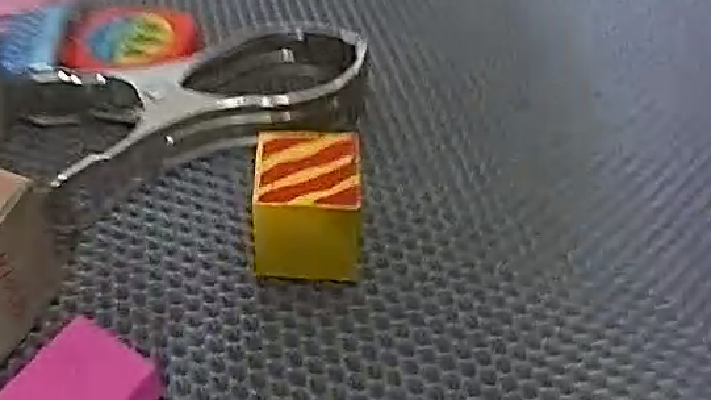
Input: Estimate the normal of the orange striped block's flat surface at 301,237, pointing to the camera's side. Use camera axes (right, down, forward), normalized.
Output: (0.00, 0.68, -0.73)
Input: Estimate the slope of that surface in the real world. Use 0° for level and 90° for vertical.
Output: 86 degrees
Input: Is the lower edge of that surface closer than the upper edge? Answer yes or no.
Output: no
